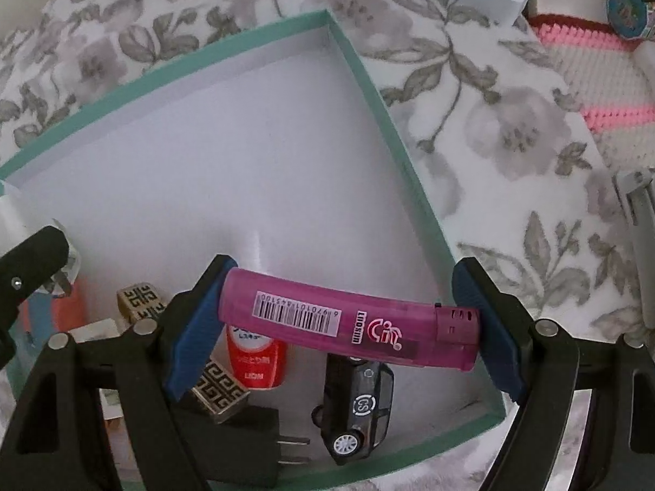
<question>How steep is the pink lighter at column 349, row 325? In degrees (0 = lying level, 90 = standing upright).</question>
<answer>4 deg</answer>
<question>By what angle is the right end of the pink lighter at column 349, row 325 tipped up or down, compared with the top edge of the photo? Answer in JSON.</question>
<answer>{"direction": "down", "degrees": 11}</answer>
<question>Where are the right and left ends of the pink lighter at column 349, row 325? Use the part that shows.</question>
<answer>column 481, row 342 and column 219, row 292</answer>
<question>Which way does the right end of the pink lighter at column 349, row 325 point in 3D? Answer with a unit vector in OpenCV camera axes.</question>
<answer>(0.97, 0.18, -0.16)</answer>
